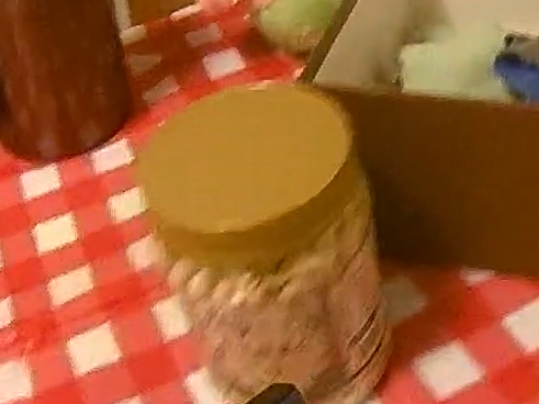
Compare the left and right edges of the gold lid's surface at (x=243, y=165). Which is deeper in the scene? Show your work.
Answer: Normal (right, down, forward): x=-0.19, y=-0.71, z=-0.68
Result: Left
